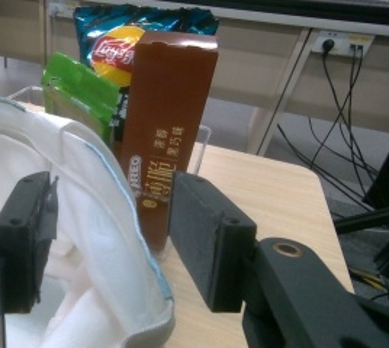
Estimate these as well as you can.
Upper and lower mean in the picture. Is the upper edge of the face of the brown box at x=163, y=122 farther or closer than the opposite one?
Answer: closer
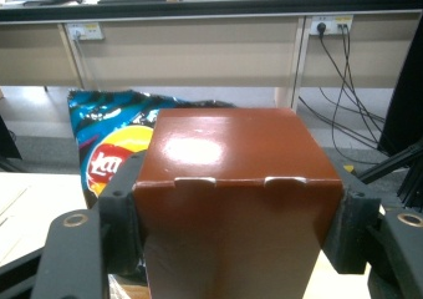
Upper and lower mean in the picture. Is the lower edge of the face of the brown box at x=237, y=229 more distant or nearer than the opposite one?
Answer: more distant
